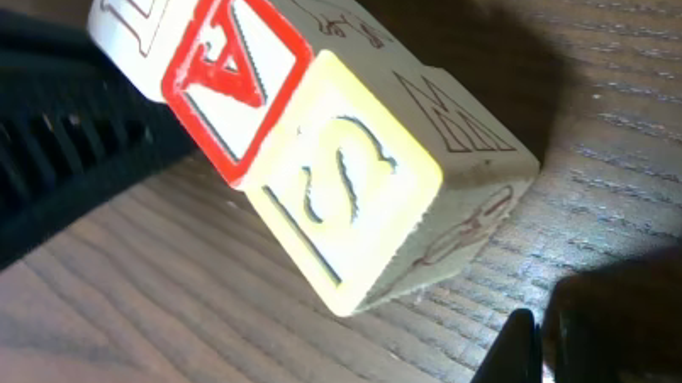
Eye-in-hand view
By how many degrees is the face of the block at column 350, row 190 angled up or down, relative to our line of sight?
Down by 5 degrees

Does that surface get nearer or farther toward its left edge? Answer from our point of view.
Farther

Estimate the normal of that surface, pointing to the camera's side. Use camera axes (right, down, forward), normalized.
x=-0.71, y=0.06, z=-0.70

